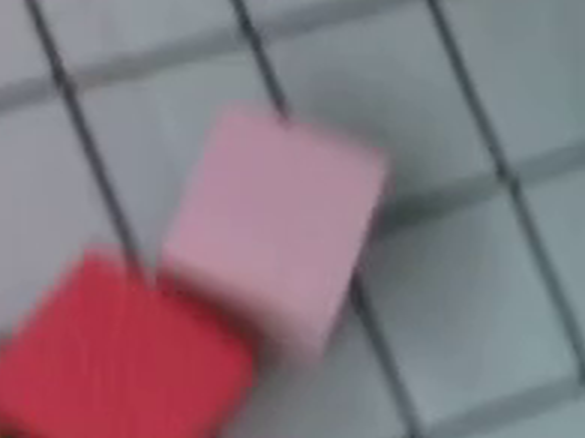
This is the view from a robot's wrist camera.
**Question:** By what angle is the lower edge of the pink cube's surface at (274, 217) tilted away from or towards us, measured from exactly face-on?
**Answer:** 20° towards

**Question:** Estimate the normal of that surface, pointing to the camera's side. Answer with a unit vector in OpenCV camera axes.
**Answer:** x=0.06, y=-0.34, z=-0.94

